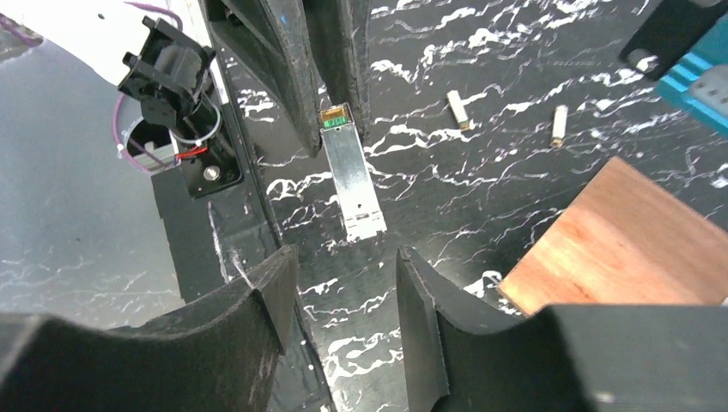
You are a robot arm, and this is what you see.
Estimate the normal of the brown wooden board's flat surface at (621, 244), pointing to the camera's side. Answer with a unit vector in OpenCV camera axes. (-0.05, -0.36, -0.93)
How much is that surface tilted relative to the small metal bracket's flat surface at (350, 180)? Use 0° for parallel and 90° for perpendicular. 5 degrees
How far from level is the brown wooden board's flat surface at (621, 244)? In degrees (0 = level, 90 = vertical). 0 degrees
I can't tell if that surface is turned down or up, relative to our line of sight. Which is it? up
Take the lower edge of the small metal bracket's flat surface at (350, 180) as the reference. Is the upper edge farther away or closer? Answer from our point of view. farther away
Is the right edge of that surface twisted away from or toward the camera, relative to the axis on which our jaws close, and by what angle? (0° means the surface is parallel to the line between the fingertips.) toward by 4 degrees
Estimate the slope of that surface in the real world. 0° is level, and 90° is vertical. 5 degrees
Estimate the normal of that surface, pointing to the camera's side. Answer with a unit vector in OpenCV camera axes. (-0.06, -0.28, -0.96)
